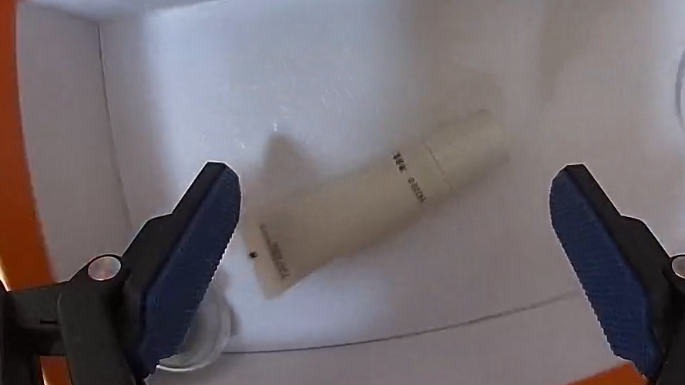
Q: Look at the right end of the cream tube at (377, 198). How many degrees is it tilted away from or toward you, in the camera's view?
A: 5 degrees toward
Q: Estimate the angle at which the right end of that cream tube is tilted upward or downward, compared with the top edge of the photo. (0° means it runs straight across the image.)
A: 27 degrees up
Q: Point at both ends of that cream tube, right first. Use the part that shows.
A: (504, 129) and (247, 259)
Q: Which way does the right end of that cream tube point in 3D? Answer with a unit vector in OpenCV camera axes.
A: [0.88, -0.45, -0.13]
